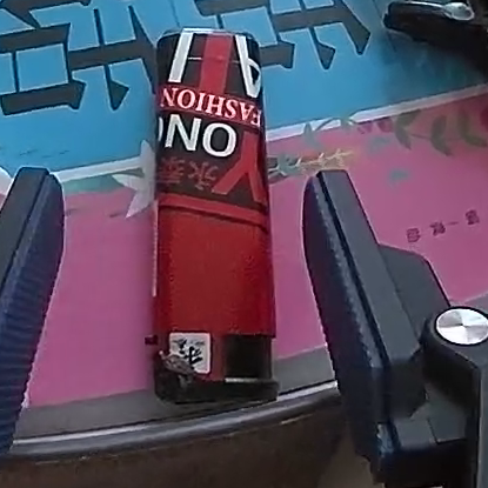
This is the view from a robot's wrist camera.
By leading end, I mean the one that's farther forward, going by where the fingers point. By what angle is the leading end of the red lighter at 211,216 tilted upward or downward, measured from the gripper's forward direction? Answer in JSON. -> {"direction": "up", "degrees": 40}
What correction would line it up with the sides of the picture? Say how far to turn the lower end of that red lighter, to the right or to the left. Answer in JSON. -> {"turn": "left", "degrees": 1}
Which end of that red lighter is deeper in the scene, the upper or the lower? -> The upper end
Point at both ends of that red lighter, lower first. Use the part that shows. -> 215,401 and 206,29
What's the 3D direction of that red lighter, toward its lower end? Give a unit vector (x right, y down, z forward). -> (0.04, 0.96, -0.27)
